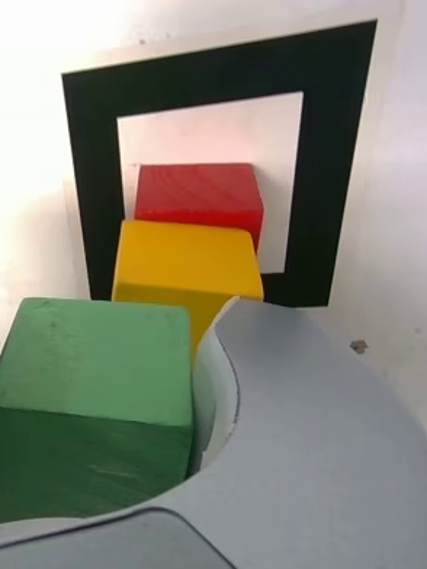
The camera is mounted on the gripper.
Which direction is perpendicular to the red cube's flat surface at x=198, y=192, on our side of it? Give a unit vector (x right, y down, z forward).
[0.10, -0.82, -0.56]
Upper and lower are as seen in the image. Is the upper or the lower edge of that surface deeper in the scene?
Upper
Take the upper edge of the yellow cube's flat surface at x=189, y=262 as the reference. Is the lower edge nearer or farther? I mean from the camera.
Nearer
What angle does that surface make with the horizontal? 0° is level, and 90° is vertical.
90°
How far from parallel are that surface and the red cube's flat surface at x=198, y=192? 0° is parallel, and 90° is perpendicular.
5°
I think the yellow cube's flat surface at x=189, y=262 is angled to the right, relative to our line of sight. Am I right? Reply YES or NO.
YES
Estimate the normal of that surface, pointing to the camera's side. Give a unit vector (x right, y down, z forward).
[0.17, -0.83, -0.53]
